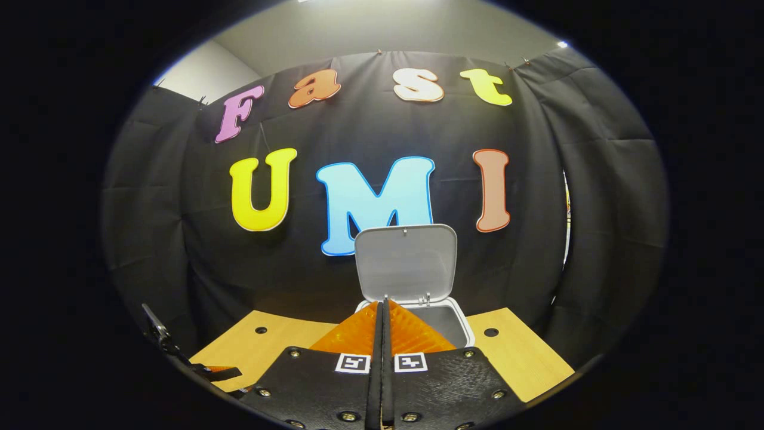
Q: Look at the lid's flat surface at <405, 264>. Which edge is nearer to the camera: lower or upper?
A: Upper
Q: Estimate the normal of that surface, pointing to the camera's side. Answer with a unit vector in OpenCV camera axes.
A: x=-0.10, y=0.21, z=-0.97
